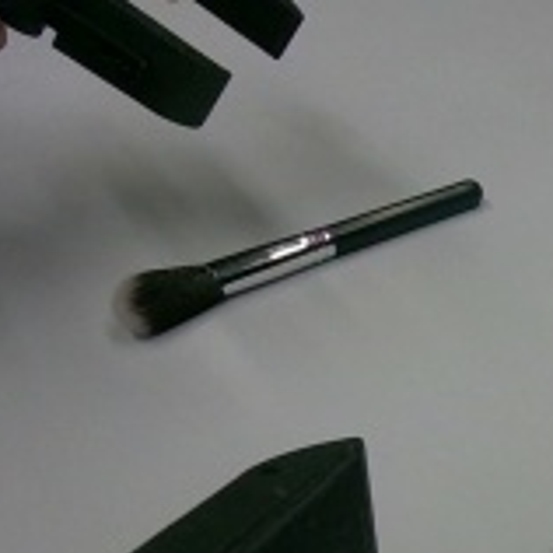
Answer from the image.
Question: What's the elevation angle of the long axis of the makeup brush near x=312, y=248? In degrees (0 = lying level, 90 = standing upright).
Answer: 1°

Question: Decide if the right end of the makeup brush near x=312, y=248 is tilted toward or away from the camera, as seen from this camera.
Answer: away

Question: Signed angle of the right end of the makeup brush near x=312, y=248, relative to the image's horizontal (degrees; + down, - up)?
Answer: -19

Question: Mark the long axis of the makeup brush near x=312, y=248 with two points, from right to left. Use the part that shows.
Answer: x=481, y=190 and x=118, y=315

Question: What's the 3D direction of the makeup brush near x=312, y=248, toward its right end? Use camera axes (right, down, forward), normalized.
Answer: (0.89, -0.38, 0.25)

